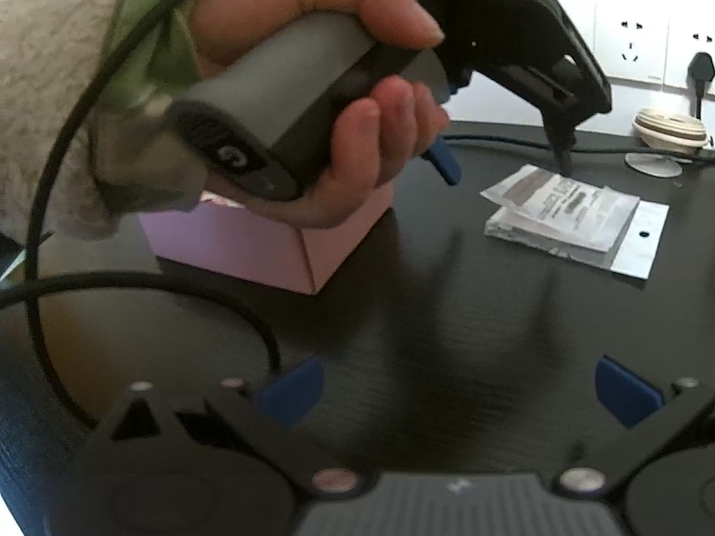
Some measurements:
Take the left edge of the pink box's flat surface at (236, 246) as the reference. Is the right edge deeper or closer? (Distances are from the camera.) Closer.
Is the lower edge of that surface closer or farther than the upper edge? Farther.
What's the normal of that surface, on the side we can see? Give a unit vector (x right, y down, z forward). [-0.46, 0.58, -0.67]
